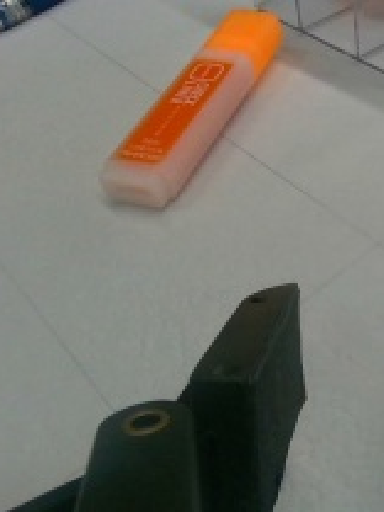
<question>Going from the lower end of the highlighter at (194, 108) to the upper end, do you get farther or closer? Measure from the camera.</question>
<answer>farther</answer>
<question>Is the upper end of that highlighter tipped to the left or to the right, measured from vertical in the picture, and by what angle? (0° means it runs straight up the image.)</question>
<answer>to the right by 36°</answer>
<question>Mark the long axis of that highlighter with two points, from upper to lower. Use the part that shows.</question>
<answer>(267, 9) and (124, 206)</answer>
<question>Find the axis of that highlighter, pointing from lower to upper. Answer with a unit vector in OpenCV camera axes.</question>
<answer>x=0.42, y=-0.76, z=0.50</answer>
